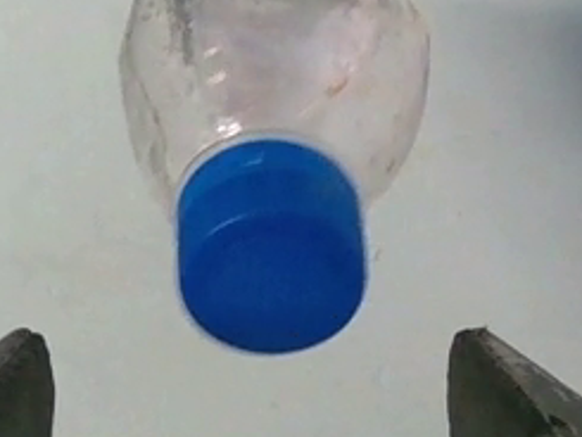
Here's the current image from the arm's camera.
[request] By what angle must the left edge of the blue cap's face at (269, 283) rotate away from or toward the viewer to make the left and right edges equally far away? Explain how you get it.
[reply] Normal (right, down, forward): x=0.06, y=0.34, z=-0.94
Result: turn it 3 deg away from the viewer
